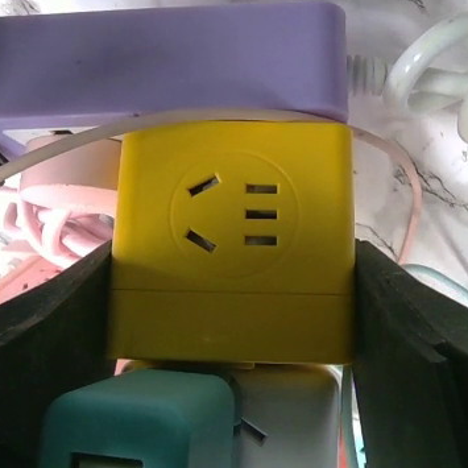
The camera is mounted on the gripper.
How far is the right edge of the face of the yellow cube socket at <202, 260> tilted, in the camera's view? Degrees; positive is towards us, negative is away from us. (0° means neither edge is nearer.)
7
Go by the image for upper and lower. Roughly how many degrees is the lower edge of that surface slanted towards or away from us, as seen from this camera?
6 deg towards us.
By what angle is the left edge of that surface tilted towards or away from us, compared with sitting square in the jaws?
0 deg.
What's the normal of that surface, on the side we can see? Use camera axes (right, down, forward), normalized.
(-0.06, -0.15, -0.99)
